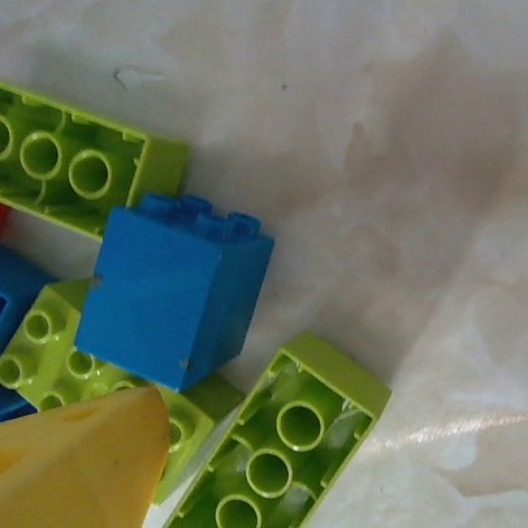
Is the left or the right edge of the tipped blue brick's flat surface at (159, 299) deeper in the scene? the left edge
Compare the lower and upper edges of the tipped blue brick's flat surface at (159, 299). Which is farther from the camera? the lower edge
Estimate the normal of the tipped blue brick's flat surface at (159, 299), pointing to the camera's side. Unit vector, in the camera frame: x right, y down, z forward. (-0.39, 0.12, -0.91)
